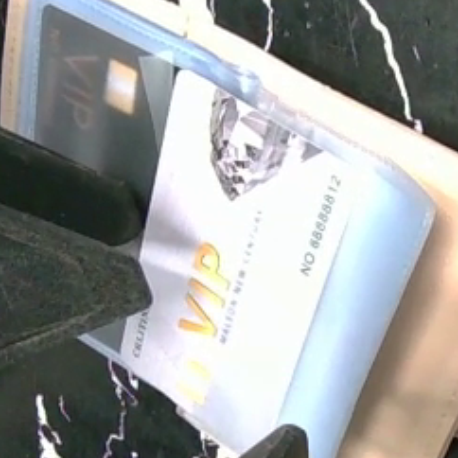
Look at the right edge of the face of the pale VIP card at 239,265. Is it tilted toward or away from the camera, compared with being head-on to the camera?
Toward the camera.
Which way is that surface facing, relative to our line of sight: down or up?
Down.
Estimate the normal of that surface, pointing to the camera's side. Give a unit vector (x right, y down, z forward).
x=-0.68, y=0.15, z=-0.72
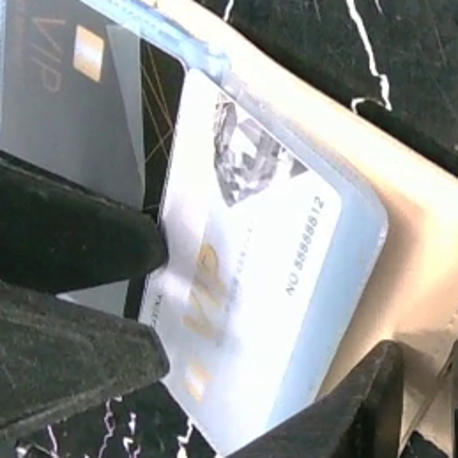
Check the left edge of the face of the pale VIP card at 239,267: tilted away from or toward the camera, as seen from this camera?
Away from the camera.
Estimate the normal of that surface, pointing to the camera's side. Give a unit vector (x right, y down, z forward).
x=-0.79, y=0.18, z=-0.59
